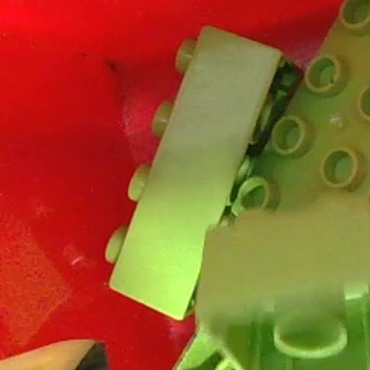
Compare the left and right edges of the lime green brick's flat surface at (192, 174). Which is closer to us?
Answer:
The right edge
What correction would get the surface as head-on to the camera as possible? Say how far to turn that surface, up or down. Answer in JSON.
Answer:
{"turn": "up", "degrees": 3}
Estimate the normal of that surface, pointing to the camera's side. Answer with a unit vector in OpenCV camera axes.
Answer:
(-0.33, 0.07, -0.94)
